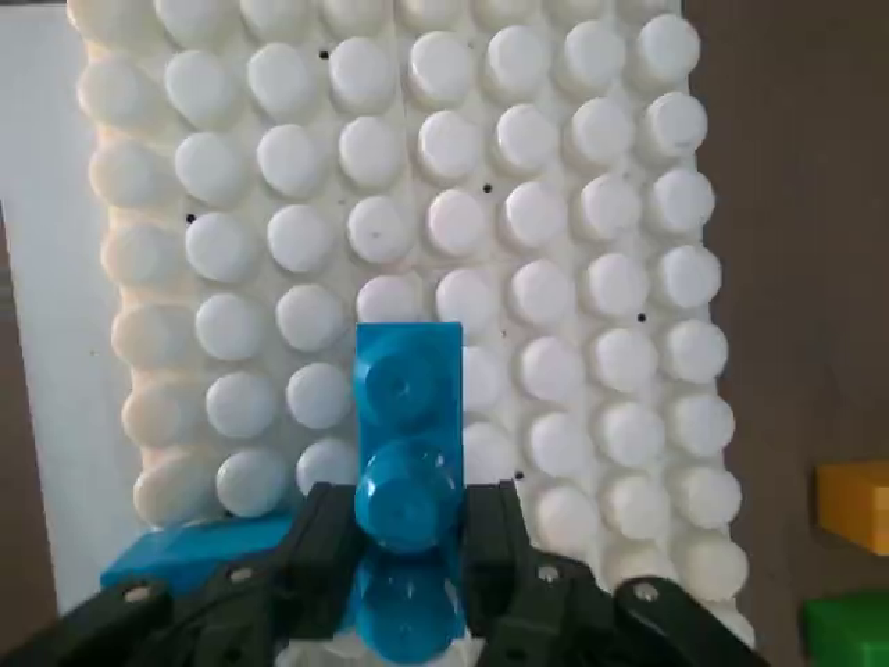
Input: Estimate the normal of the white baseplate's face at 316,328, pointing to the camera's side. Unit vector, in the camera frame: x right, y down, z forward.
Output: [0.07, 0.02, -1.00]
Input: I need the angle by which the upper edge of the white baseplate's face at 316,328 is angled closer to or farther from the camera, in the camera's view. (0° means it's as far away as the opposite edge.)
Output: 0 degrees.
